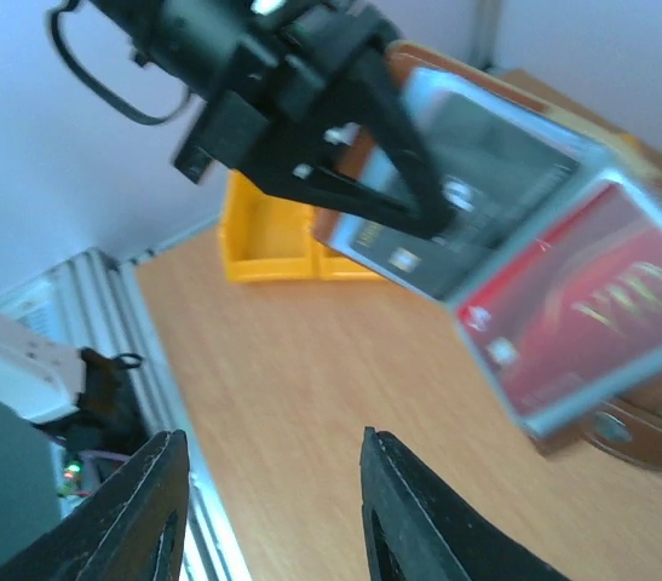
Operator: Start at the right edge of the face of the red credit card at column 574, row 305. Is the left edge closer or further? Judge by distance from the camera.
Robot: further
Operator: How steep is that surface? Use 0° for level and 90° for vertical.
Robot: 57 degrees
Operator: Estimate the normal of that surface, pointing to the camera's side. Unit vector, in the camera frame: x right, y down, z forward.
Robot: [-0.81, 0.07, -0.58]
